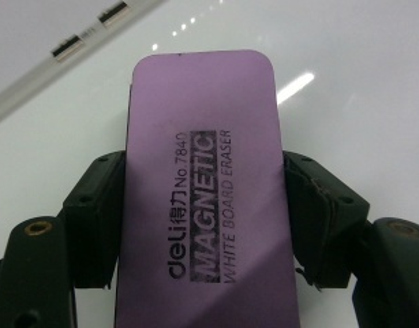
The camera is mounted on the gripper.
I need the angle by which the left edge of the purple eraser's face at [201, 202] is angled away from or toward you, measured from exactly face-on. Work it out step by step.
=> Normal (right, down, forward): x=0.05, y=-0.31, z=-0.95
Result: 2 deg toward
